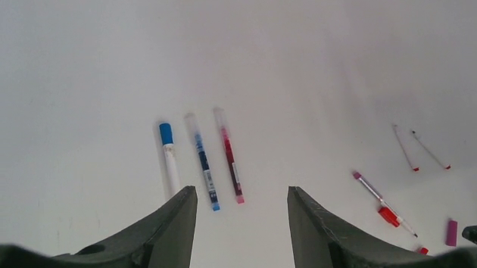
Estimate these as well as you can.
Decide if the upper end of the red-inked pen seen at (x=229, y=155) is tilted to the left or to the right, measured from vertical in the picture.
To the left
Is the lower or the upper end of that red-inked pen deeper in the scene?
The upper end
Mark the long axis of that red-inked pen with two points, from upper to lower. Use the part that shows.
(x=218, y=107) and (x=241, y=203)
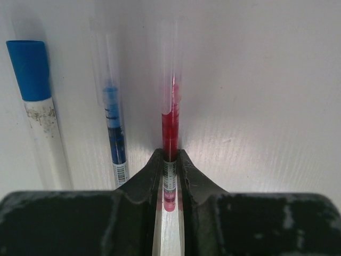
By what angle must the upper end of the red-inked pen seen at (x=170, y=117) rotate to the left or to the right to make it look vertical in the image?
Turn it 1 degree to the left
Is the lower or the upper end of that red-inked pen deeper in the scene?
The lower end
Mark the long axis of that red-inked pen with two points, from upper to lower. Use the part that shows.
(x=171, y=19) and (x=168, y=210)
